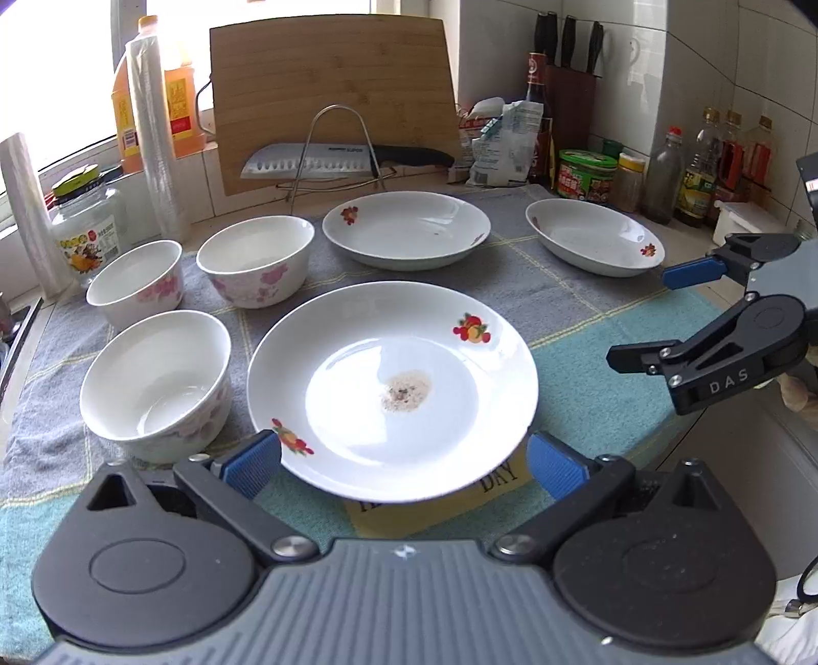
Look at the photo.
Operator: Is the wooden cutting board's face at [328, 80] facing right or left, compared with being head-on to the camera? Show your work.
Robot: Normal (right, down, forward): x=0.42, y=0.30, z=-0.85
Result: Right.
